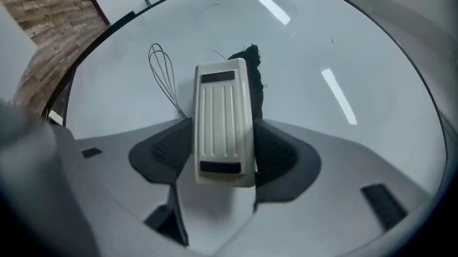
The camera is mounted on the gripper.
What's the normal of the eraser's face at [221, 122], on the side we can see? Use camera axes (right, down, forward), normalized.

(-0.10, 0.05, -0.99)

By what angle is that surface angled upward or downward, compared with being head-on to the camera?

0°

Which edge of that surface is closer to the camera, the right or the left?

the right edge

